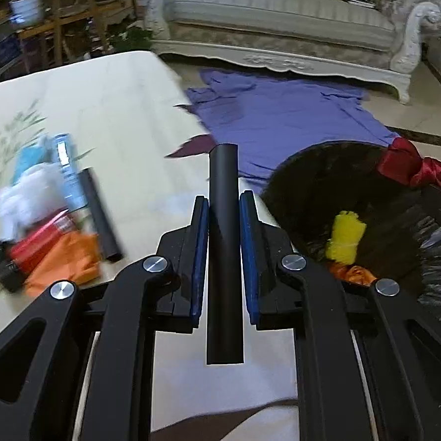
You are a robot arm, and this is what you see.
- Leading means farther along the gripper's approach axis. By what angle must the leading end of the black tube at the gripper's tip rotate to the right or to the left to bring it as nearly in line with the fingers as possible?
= 0 deg
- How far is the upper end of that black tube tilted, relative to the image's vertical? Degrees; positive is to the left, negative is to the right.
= 1
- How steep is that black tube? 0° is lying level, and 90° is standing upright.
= 9 deg
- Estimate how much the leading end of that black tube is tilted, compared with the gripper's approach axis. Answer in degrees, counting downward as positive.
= -31
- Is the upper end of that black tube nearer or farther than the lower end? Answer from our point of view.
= farther
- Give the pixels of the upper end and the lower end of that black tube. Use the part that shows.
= (223, 143) and (226, 364)
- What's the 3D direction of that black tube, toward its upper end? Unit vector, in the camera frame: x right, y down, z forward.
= x=0.00, y=-0.90, z=0.45
